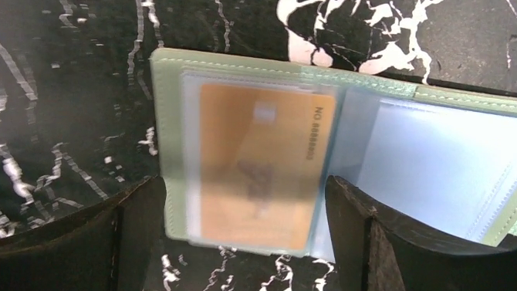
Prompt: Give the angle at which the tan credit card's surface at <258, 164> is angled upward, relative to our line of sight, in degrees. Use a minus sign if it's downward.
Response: -35

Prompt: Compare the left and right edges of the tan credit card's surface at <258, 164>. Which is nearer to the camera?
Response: Right.

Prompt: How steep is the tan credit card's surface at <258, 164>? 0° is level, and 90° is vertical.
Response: 2°.

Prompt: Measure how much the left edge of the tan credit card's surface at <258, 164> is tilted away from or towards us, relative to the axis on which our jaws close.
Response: Away by 10°.

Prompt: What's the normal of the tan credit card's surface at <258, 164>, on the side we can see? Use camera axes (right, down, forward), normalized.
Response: [-0.17, 0.51, -0.84]

